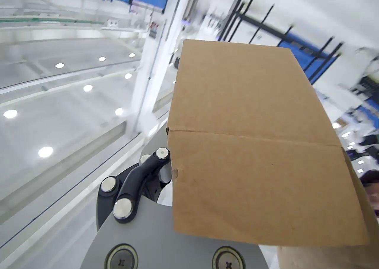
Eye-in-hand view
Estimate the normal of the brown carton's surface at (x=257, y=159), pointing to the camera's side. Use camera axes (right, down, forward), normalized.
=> [-0.02, -0.32, -0.95]
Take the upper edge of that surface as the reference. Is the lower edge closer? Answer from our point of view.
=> Yep
